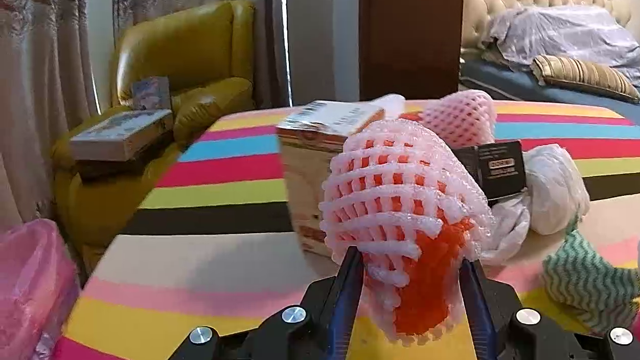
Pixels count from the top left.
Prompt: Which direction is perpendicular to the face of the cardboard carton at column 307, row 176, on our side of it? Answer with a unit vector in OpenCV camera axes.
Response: [-0.50, 0.50, -0.71]

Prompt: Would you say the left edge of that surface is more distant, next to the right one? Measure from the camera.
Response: Yep

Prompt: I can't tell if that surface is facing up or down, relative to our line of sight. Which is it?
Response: Down

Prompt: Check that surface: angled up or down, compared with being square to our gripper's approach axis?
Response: Down

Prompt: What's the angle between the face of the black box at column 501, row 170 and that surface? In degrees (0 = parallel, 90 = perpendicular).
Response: 40 degrees

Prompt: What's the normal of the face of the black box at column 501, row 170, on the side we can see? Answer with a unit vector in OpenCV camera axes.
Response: [-0.11, 0.01, -0.99]

